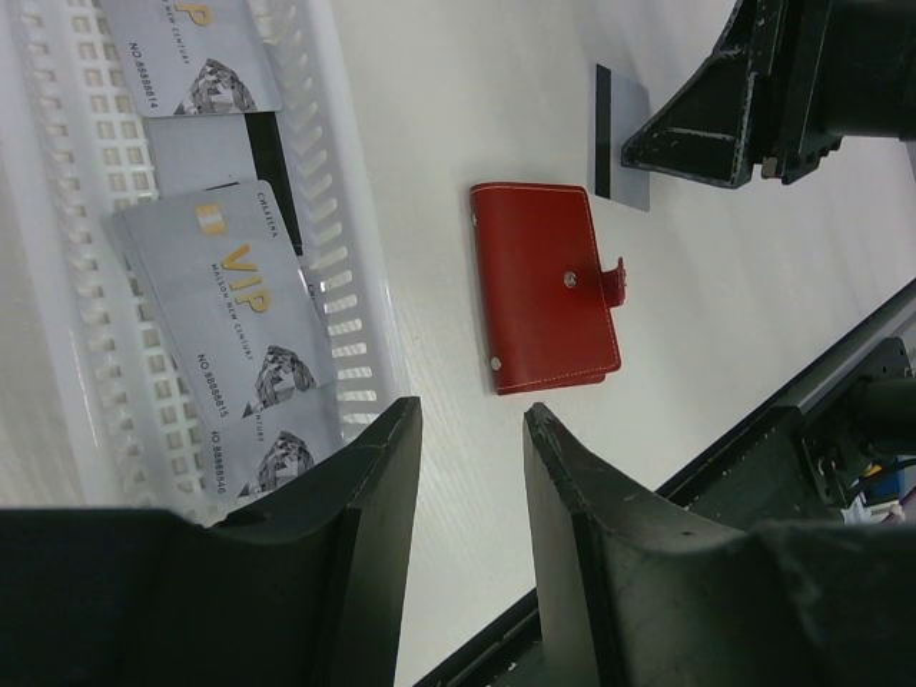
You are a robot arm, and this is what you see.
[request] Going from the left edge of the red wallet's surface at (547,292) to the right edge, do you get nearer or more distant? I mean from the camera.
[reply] More distant.
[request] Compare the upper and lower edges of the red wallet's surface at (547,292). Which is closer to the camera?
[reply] Lower.
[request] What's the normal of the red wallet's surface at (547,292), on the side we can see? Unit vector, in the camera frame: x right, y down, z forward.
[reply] [0.50, -0.10, -0.86]
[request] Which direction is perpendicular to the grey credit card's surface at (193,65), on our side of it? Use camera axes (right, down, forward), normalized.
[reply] [0.50, -0.14, -0.85]
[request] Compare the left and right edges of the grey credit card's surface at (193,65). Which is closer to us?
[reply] Left.
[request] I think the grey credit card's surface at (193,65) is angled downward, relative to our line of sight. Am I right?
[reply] No.
